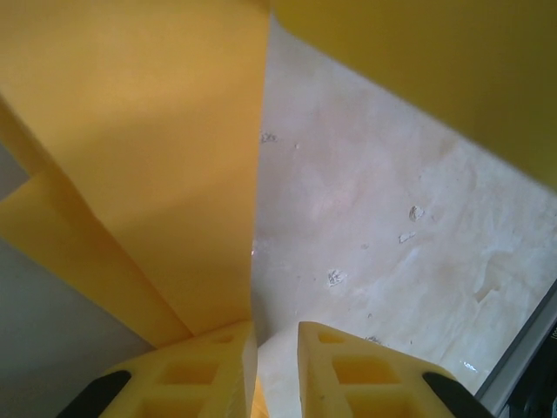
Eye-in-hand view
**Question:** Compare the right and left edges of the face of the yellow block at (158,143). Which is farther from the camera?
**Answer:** right

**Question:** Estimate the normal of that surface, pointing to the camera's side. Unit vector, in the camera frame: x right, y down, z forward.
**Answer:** x=0.64, y=0.16, z=-0.75

